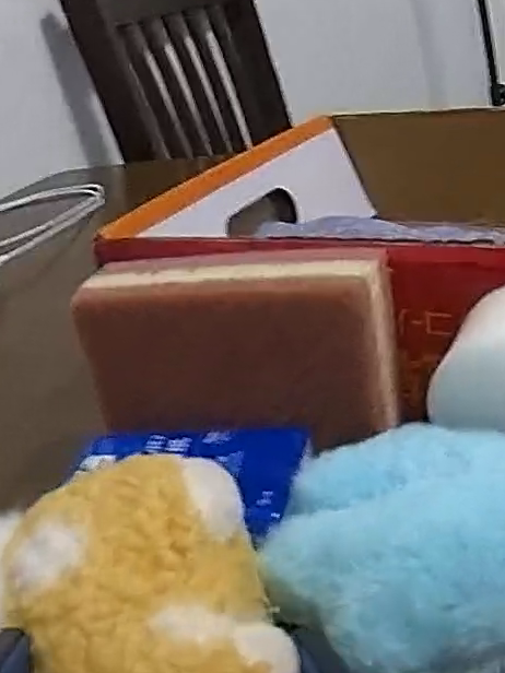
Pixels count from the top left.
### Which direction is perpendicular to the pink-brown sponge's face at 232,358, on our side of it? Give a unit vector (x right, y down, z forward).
x=-0.36, y=0.37, z=-0.86

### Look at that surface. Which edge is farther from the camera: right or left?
the left edge

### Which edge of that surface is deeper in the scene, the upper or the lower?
the lower edge

